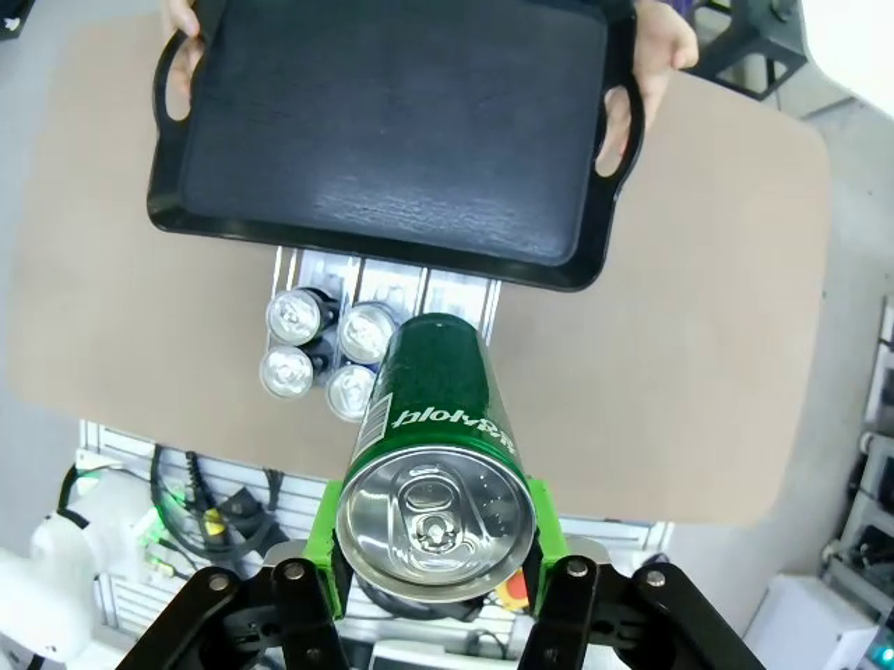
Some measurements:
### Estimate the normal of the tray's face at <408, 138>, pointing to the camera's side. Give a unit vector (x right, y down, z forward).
[0.02, 0.17, -0.98]

